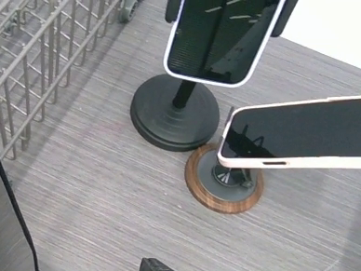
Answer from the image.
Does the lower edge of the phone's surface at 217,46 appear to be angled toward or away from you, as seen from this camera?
Away.
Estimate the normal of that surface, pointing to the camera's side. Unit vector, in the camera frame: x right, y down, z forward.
x=-0.04, y=0.53, z=-0.85
